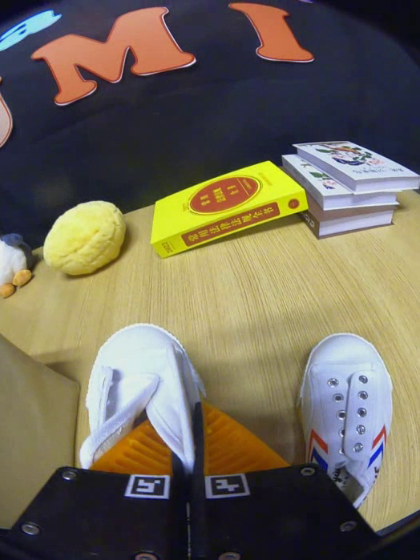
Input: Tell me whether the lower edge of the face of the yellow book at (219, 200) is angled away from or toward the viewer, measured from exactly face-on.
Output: Toward.
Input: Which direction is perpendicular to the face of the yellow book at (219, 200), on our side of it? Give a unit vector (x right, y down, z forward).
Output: x=-0.36, y=-0.61, z=-0.71
